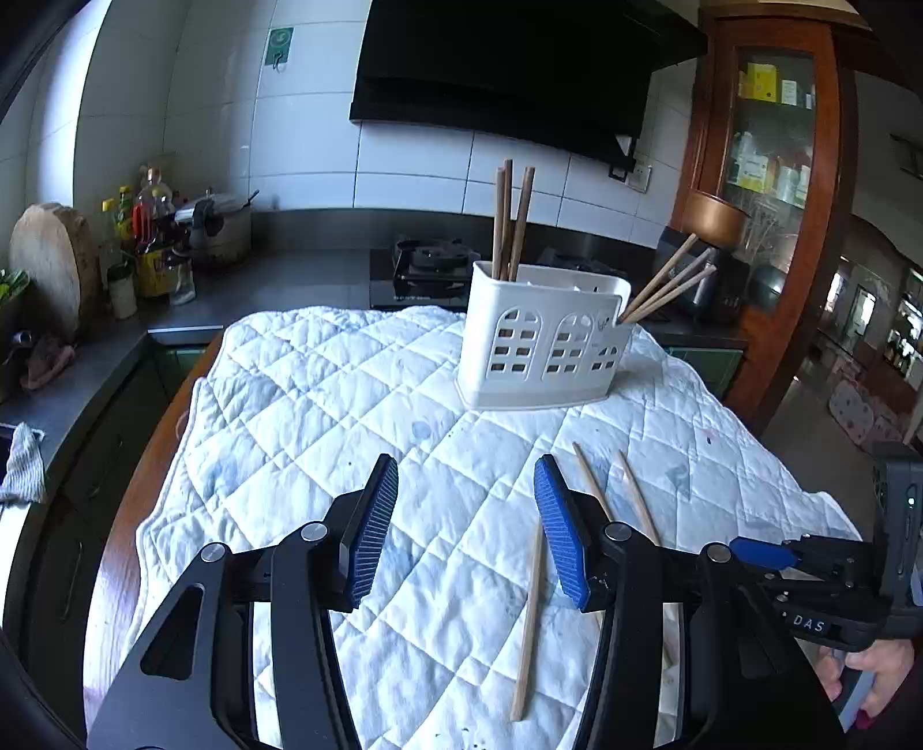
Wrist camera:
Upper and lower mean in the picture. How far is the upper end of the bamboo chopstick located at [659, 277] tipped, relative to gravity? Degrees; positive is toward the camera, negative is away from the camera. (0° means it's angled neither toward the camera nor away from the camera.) 4
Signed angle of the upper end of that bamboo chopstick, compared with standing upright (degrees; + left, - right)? -23
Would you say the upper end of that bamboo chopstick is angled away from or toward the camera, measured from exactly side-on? toward the camera
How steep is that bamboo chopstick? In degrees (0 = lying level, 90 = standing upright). 67°
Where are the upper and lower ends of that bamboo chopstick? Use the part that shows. [695, 234] and [621, 319]
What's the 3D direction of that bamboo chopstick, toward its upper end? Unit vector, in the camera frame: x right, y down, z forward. x=0.40, y=-0.59, z=-0.70
